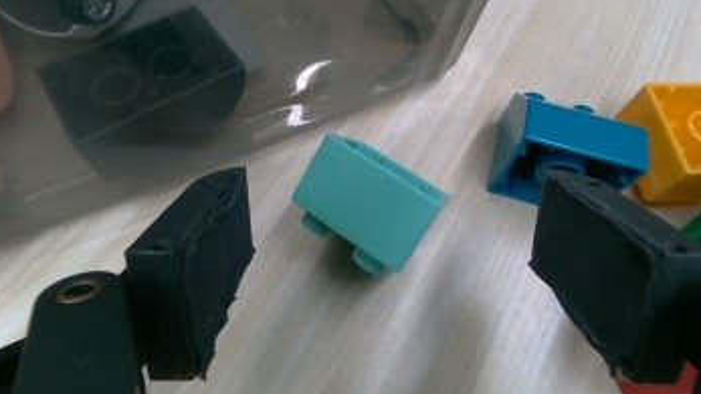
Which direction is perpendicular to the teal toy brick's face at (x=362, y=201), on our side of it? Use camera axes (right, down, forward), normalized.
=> (-0.09, 0.04, -0.99)
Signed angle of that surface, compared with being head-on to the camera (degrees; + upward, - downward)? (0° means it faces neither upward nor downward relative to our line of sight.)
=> -3
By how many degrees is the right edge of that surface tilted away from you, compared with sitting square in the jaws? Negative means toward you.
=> -5
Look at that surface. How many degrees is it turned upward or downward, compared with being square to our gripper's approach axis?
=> 18° up
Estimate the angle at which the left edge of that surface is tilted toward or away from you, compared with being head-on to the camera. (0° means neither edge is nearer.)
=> 4° away
